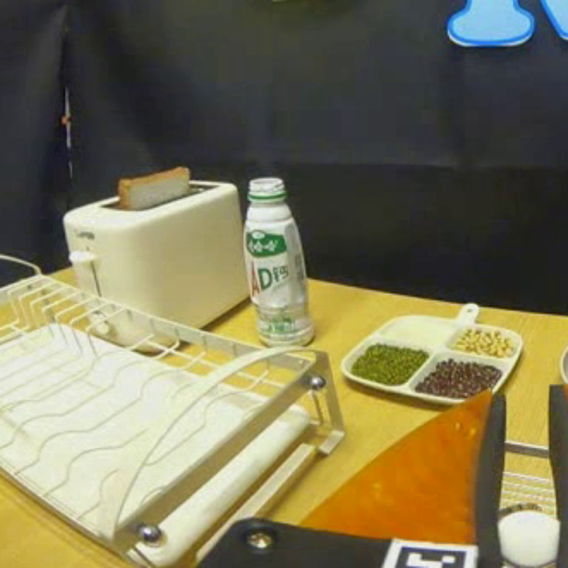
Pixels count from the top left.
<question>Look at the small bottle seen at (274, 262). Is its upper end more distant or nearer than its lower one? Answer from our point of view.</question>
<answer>nearer</answer>
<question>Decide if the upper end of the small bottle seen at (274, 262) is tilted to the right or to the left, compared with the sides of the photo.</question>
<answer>to the left</answer>
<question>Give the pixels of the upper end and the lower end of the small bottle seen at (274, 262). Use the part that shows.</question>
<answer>(264, 177) and (290, 347)</answer>
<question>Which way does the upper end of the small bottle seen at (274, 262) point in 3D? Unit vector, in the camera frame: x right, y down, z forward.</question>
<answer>x=-0.12, y=-0.95, z=-0.30</answer>
